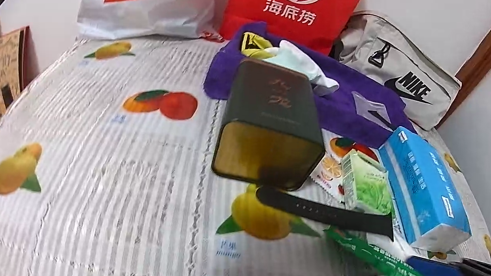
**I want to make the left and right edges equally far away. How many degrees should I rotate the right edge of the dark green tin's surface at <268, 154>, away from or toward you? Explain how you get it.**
Normal (right, down, forward): (-0.06, 0.64, -0.77)
Result: 0 deg

